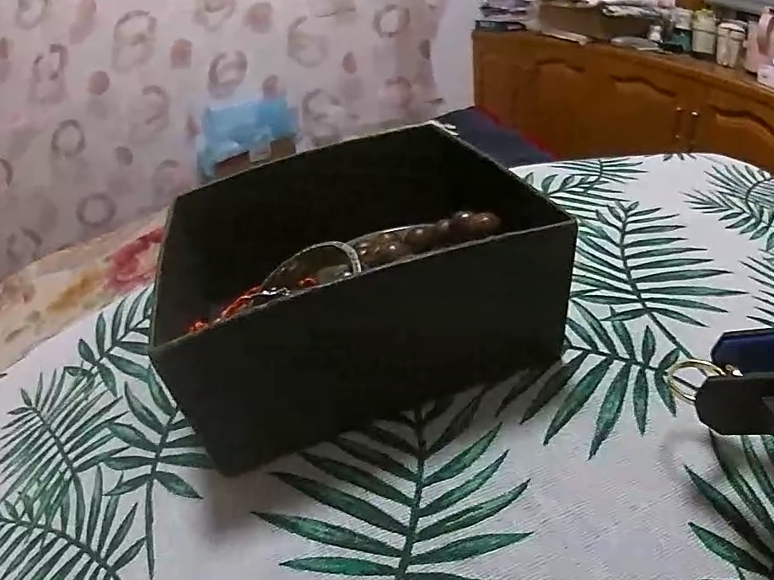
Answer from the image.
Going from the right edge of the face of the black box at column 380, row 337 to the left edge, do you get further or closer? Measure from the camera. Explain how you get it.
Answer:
Normal (right, down, forward): [0.30, 0.51, -0.80]
Result: Closer.
